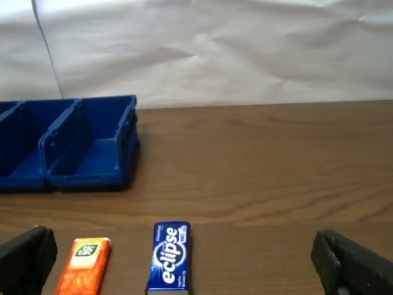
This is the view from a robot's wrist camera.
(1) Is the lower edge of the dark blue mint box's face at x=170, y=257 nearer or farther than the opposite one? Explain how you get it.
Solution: Normal (right, down, forward): [-0.01, -0.84, -0.54]
Result: nearer
